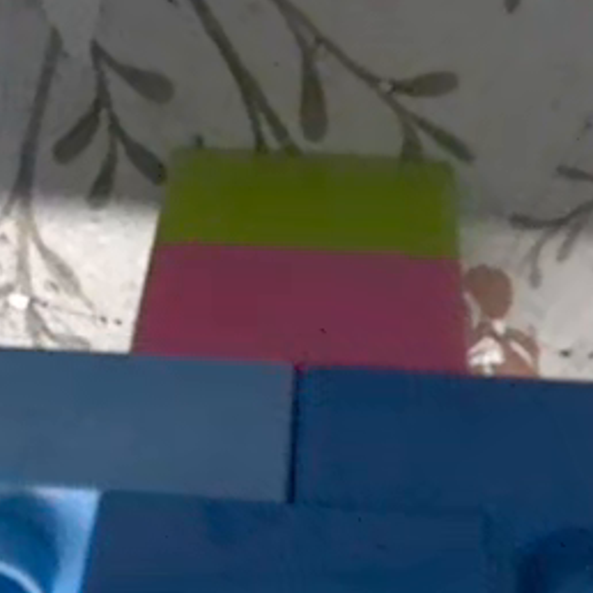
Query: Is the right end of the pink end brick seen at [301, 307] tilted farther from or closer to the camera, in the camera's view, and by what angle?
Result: 1° farther
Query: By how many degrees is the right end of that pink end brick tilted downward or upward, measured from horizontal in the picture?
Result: 3° down
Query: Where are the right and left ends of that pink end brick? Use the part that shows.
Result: [469, 317] and [134, 297]
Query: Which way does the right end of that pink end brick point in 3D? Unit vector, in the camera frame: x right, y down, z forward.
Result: (1.00, 0.05, 0.01)
